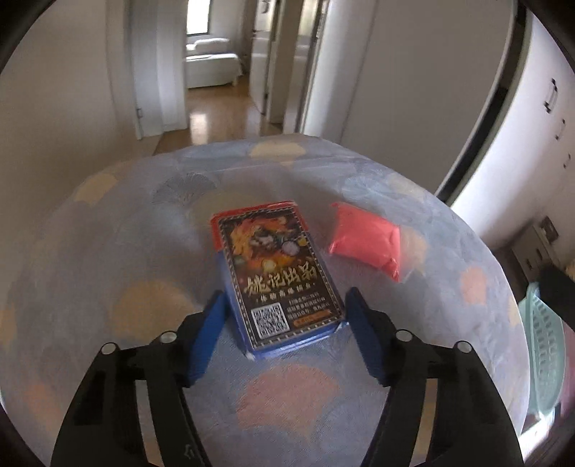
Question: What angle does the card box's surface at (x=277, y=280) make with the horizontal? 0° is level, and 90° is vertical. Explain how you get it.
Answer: Normal (right, down, forward): (0.14, -0.52, -0.84)
Up: (0.14, -0.57, -0.81)
Result: 4 degrees

